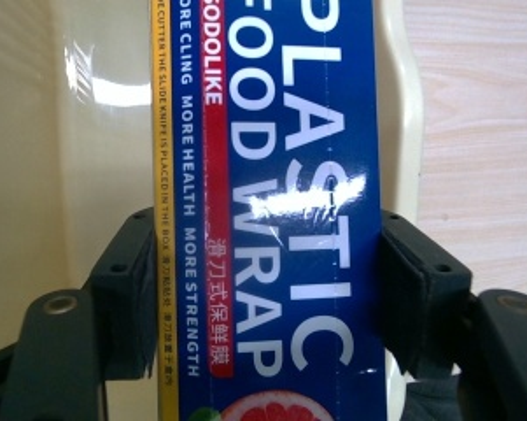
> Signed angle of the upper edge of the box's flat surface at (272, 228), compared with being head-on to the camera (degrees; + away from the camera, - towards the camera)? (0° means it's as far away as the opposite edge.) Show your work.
Normal (right, down, forward): (0.18, -0.06, -0.98)
Result: 1
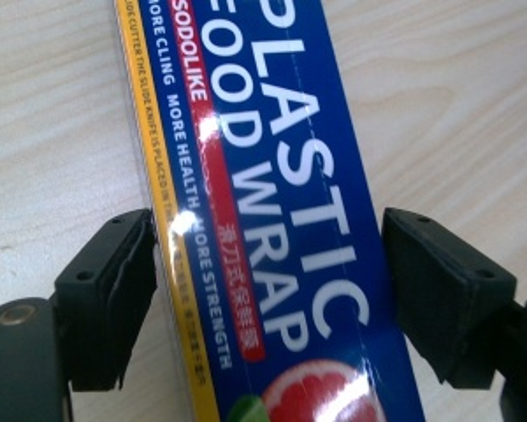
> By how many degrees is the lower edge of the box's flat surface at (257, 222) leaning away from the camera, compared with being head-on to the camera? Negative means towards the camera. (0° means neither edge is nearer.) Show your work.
Normal (right, down, forward): (0.21, -0.18, -0.96)
Result: -9
